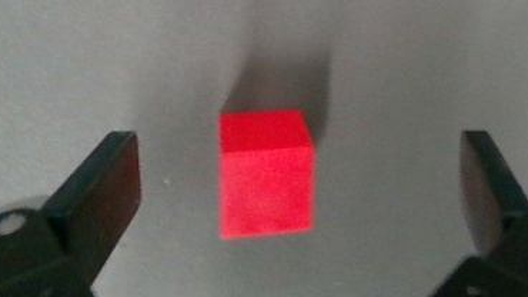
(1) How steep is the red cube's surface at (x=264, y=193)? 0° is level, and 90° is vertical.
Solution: 4 deg
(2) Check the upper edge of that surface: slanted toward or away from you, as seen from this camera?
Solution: Toward
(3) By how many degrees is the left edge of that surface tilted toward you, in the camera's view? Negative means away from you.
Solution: 5
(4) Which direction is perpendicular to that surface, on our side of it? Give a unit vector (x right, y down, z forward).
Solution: [0.08, 0.39, -0.92]
